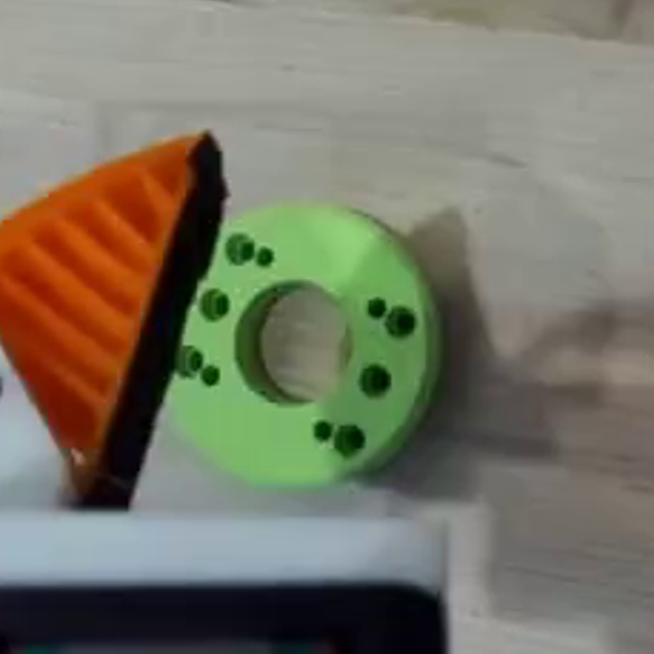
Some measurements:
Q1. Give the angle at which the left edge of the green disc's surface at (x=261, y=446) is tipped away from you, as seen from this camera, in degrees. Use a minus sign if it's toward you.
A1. 19

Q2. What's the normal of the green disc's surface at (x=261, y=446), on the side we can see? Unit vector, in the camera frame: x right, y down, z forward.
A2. [-0.27, -0.03, -0.96]

